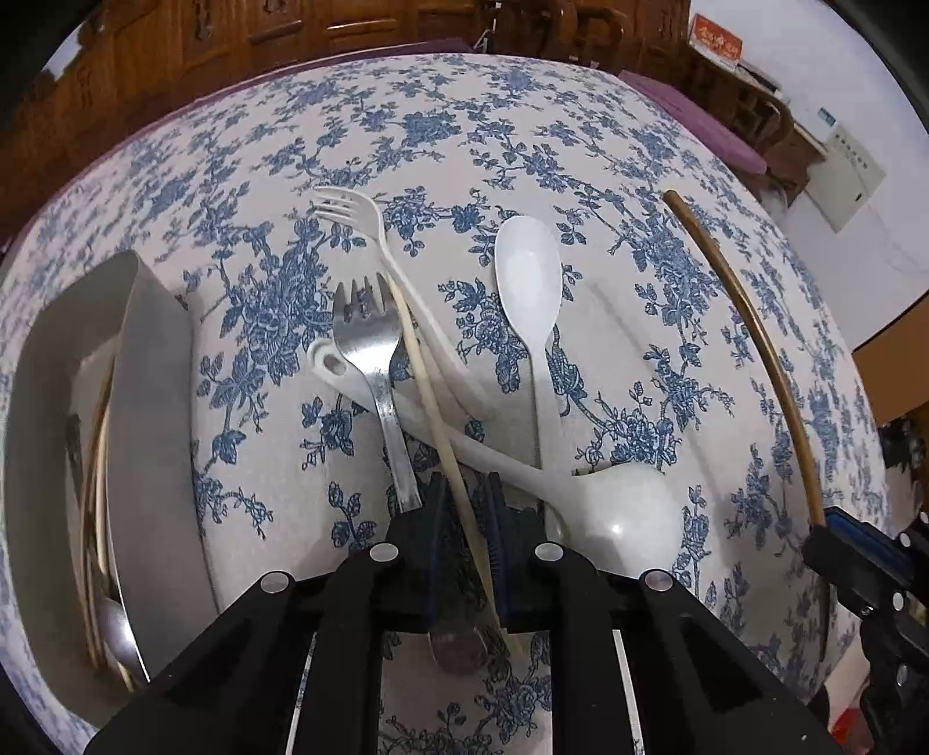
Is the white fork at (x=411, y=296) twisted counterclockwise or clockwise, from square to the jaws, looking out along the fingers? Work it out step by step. Ends: upper (x=338, y=172); lower (x=484, y=421)
Axis, lower to upper (right, down, forward): [-0.48, -0.81, 0.33]
Fingers: [-0.01, -0.22, 0.98]
Result: Counterclockwise.
